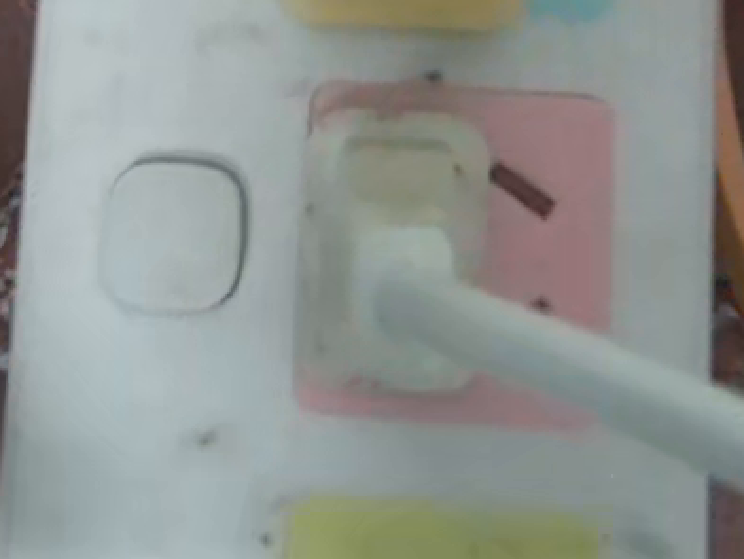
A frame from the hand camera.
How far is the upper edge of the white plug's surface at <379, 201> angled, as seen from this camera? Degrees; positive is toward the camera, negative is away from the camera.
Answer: 5
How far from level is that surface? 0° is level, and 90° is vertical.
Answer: 5°
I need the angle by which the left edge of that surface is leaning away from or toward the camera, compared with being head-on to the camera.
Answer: Away from the camera by 2°
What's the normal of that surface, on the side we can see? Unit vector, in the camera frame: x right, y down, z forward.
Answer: (-0.05, 0.15, -0.99)
